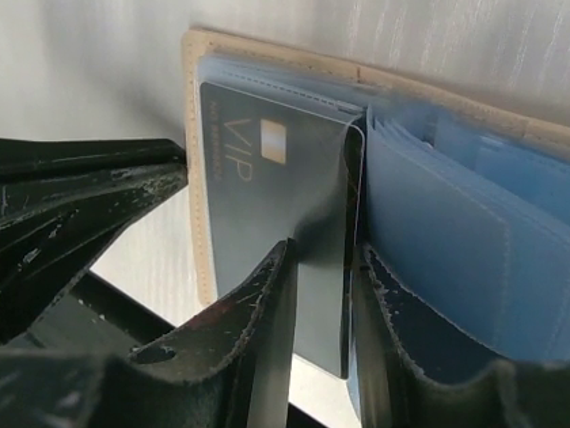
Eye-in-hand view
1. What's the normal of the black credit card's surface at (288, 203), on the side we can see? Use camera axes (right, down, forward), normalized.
(-0.63, 0.42, -0.66)
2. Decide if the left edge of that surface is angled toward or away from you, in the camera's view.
Away from me
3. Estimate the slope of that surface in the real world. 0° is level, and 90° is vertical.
3 degrees
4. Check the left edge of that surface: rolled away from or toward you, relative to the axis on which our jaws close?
Away from me
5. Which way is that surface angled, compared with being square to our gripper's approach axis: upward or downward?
Upward
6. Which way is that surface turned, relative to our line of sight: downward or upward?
Downward
